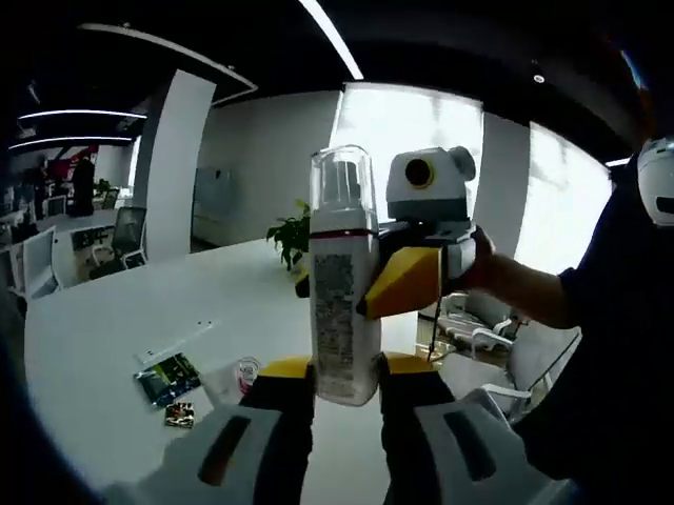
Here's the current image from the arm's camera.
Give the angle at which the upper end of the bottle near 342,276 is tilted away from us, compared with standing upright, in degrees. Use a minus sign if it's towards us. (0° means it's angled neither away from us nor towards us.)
16
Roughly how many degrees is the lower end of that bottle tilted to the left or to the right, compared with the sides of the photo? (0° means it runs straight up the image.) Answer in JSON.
{"direction": "right", "degrees": 1}
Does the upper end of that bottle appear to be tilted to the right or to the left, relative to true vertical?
Left
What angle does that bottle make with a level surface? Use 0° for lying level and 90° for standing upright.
70°
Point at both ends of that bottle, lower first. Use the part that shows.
343,405 and 340,145
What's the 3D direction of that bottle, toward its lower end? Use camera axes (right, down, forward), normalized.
x=0.01, y=1.00, z=-0.04
